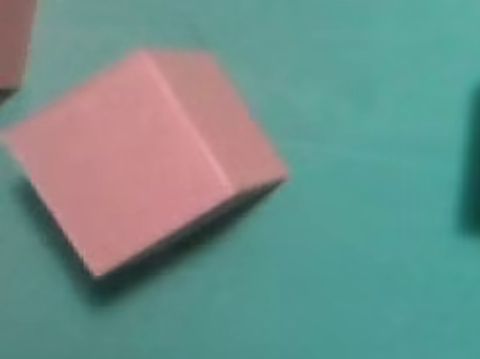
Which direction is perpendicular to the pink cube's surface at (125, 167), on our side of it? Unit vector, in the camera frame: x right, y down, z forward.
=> x=-0.36, y=0.09, z=-0.93
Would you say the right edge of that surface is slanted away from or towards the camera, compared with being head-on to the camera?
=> Towards
